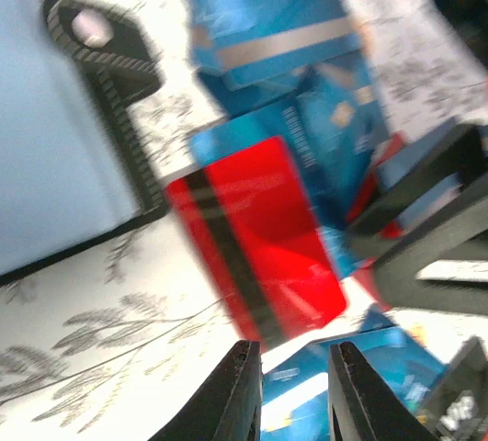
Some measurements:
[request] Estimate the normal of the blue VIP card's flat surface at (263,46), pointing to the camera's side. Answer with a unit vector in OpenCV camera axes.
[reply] x=0.44, y=-0.08, z=-0.90
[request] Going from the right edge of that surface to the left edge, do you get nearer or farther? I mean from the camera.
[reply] Nearer
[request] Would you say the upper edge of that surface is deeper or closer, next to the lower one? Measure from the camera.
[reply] Deeper
